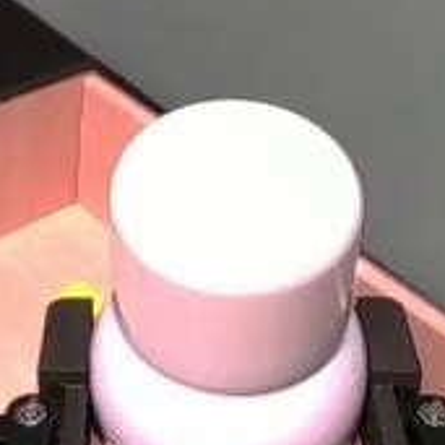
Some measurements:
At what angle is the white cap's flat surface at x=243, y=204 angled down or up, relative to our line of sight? up by 41°
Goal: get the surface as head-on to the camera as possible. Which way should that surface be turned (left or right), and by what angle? turn it left by 1°
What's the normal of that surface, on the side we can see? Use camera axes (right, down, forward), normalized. [0.01, -0.64, -0.77]
